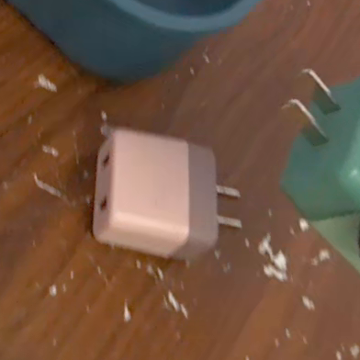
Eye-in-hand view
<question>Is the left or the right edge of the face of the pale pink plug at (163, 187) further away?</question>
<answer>the right edge</answer>
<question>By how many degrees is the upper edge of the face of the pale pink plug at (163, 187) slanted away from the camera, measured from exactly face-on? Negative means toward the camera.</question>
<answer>18</answer>
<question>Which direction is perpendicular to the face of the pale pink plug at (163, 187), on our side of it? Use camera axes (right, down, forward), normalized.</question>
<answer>[0.40, -0.30, -0.87]</answer>
